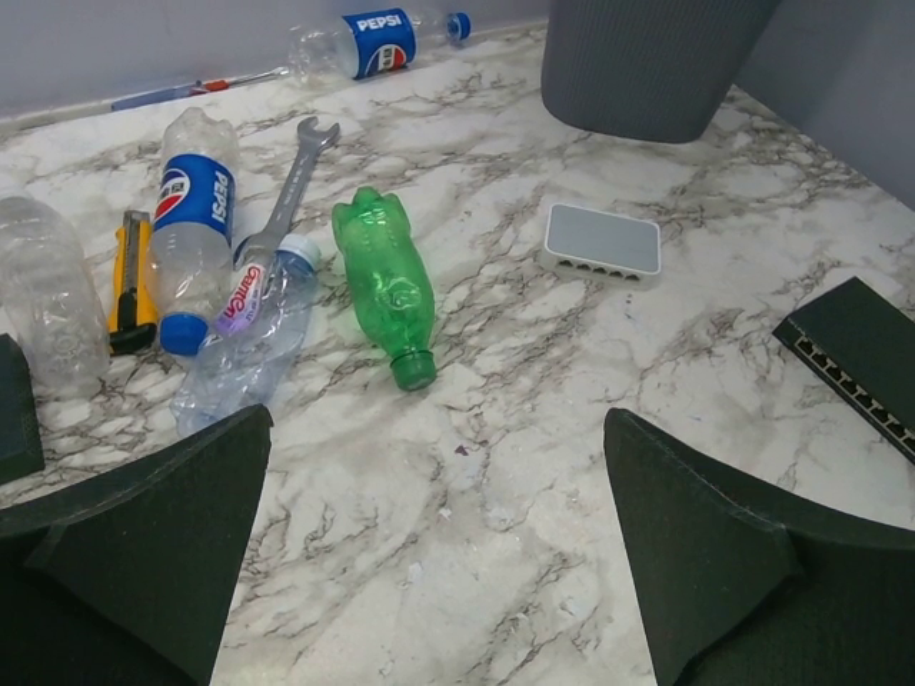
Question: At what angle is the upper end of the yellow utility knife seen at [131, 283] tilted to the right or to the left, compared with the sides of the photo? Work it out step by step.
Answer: Ends: upper [133, 210]; lower [130, 355]
Result: 1 deg to the right.

